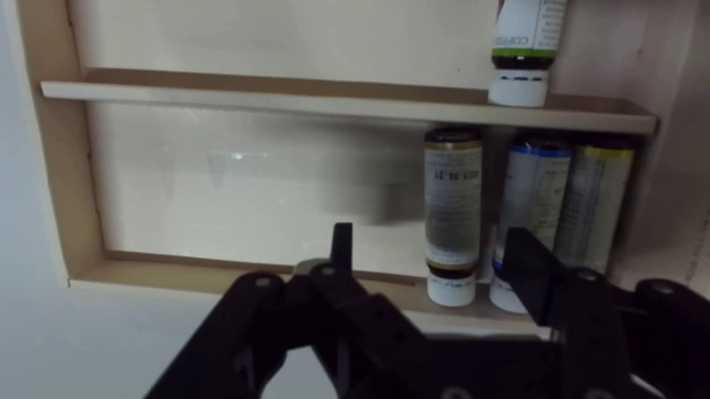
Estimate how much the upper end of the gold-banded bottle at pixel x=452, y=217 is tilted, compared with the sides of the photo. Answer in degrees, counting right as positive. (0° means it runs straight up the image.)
2
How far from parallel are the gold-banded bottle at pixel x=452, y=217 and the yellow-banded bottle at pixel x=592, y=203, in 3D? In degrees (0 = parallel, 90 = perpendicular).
5°
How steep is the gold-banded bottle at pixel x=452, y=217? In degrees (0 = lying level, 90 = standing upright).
1°
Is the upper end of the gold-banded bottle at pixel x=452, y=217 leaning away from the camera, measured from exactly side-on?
no
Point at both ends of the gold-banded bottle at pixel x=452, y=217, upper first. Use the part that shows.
x=455, y=128 and x=448, y=307
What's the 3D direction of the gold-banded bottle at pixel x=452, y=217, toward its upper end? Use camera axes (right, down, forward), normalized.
[-0.04, -0.96, -0.29]
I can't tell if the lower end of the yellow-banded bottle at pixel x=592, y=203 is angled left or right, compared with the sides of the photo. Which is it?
left
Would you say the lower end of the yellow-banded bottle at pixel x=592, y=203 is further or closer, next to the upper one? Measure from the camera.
further
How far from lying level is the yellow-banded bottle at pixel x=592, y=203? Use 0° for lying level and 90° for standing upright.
1°
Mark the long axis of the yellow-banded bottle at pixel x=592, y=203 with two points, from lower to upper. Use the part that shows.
x=577, y=267 and x=608, y=138
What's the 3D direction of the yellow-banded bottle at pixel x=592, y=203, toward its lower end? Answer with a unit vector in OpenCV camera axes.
[-0.05, 0.95, 0.31]
